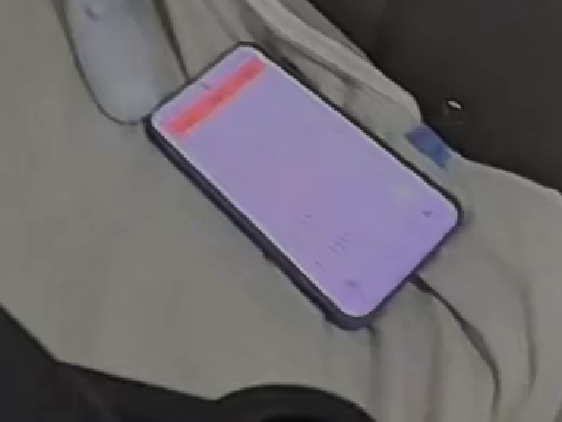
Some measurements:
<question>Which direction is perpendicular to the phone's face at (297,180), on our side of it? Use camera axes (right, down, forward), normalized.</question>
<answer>[0.08, -0.50, -0.86]</answer>
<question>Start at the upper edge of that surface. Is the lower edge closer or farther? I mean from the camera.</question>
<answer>Closer</answer>
